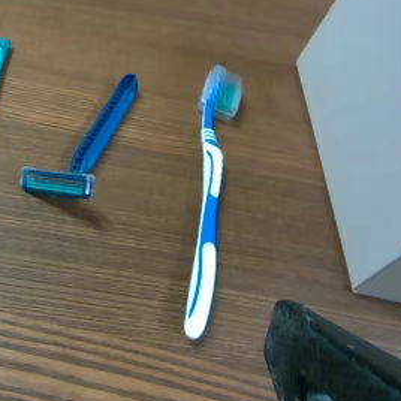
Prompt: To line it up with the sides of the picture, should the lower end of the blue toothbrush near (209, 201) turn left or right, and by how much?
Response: Turn it right by 4 degrees

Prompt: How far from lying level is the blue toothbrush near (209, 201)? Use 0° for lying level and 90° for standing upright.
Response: 1 degree

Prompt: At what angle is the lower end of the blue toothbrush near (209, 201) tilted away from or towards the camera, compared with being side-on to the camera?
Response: Towards by 42 degrees

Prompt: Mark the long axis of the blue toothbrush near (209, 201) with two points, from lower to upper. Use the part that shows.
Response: (197, 341) and (219, 66)

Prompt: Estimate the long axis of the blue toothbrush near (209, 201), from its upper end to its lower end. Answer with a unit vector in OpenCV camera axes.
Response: x=-0.08, y=0.77, z=-0.63

